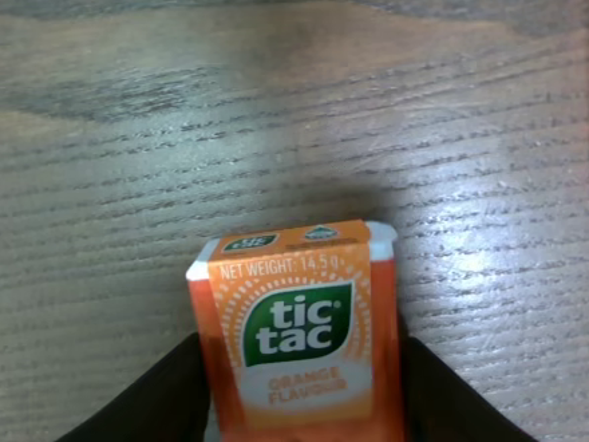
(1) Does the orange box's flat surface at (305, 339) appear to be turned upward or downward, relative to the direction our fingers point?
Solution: up
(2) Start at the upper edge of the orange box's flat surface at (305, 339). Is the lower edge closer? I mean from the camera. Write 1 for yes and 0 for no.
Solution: 0
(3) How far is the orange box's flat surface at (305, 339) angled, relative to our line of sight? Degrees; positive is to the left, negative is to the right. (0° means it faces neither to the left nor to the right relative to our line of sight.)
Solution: 1
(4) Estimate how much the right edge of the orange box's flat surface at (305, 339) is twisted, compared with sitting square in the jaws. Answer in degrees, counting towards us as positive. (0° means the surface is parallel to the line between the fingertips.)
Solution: -2
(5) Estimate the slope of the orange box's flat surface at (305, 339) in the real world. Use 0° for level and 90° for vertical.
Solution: 2°
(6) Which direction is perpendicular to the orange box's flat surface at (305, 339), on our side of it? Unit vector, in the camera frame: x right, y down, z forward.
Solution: x=-0.04, y=0.20, z=-0.98
